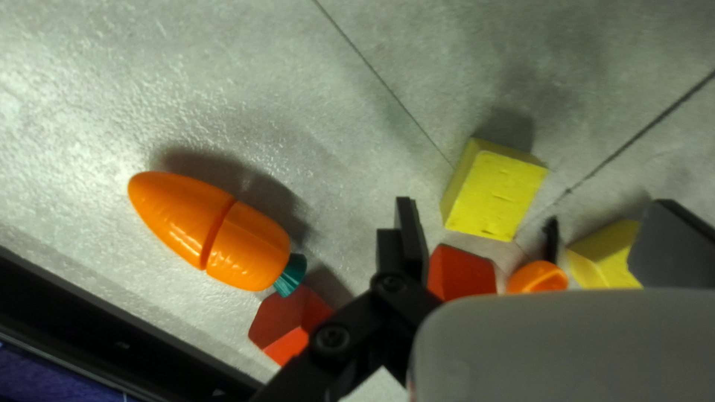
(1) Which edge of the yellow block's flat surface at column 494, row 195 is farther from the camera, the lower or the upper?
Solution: lower
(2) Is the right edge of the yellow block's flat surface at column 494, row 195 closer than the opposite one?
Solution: no
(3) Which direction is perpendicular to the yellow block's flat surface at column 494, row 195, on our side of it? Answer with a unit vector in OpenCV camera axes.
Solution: [0.16, 0.43, -0.89]
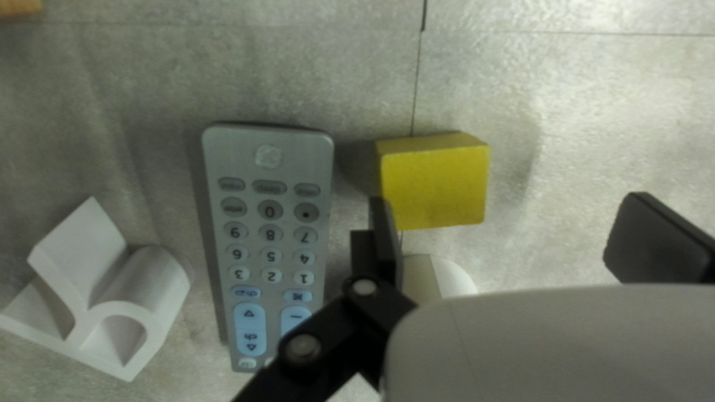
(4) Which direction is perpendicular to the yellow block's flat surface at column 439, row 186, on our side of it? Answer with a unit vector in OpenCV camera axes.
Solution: [0.04, 0.48, -0.88]
